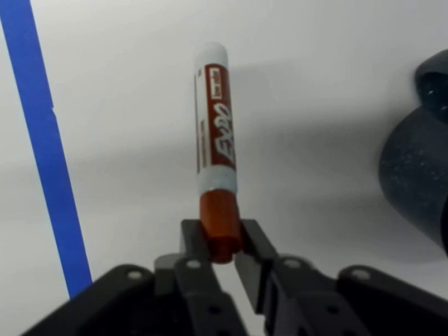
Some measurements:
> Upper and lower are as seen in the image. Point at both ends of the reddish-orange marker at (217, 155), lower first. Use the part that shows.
(223, 262) and (210, 43)
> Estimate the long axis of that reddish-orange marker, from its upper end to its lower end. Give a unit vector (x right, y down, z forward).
(0.06, 0.80, -0.60)
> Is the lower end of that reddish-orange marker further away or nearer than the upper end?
nearer
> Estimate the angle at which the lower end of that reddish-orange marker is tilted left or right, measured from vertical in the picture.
right by 3°
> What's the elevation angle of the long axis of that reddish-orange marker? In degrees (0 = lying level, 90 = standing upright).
55°
